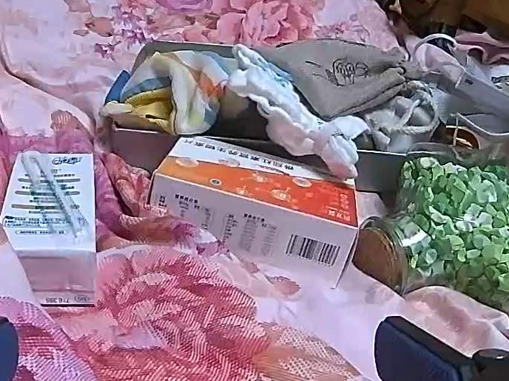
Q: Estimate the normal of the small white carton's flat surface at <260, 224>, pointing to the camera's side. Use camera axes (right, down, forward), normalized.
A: (-0.07, 0.30, -0.95)
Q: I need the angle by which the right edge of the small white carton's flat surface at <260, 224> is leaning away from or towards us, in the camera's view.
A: Towards by 4 deg.
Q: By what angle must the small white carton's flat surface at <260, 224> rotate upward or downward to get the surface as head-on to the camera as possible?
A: Turn it up by 21 deg.
